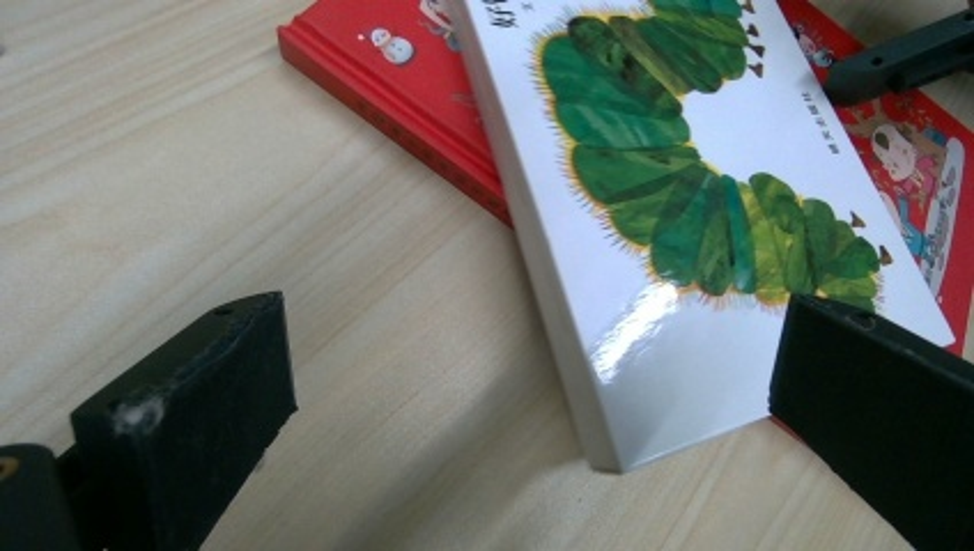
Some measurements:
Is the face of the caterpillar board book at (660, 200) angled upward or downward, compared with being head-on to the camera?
Up

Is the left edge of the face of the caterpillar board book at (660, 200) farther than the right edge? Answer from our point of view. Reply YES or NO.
NO

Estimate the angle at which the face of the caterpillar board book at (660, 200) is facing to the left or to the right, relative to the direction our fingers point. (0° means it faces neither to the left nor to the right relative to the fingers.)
19° right

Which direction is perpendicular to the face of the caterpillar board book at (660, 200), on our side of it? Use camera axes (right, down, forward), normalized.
(0.26, -0.32, -0.91)

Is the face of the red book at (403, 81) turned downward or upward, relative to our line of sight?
Up

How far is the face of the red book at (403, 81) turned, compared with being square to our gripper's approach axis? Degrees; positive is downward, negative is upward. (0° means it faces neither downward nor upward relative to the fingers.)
-36

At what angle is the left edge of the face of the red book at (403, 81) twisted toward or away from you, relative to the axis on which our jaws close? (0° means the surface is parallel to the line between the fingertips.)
16° toward

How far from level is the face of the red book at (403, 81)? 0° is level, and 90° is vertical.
1°

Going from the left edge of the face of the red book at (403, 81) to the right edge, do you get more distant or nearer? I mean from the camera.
More distant

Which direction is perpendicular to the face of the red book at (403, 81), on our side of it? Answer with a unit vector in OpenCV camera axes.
(0.27, -0.28, -0.92)

